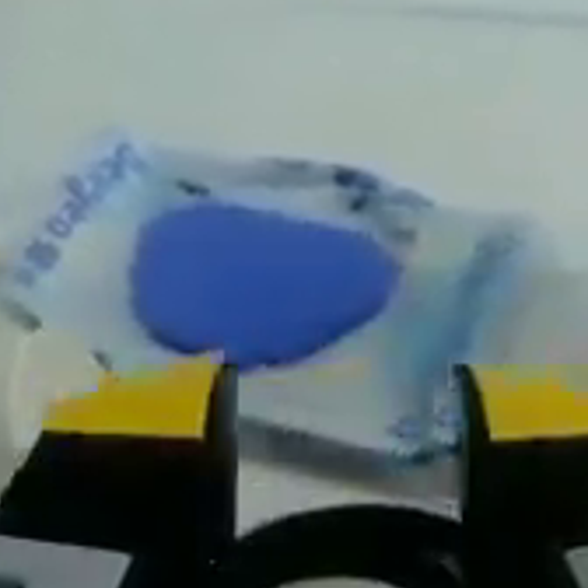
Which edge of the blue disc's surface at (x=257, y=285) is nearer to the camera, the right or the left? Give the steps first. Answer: Normal (right, down, forward): x=-0.22, y=-0.65, z=-0.73
Result: The right edge.
